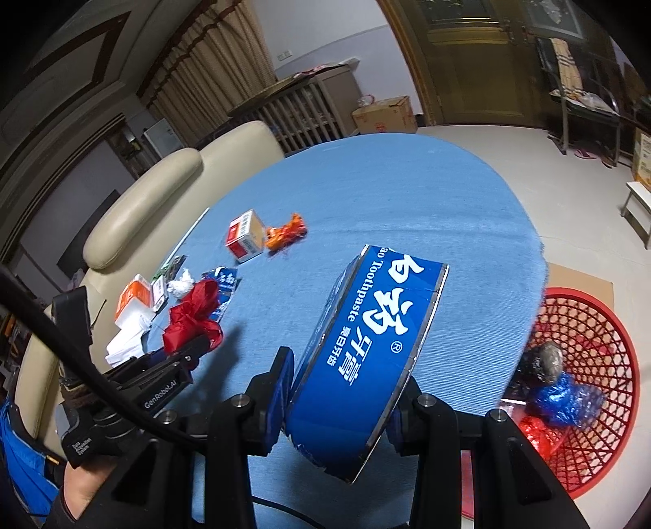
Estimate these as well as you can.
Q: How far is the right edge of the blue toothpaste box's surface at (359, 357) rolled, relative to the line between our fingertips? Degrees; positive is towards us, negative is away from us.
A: 10
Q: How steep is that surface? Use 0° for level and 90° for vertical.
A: 27°
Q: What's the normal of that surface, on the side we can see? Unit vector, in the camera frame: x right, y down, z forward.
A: x=-0.19, y=-0.37, z=-0.91
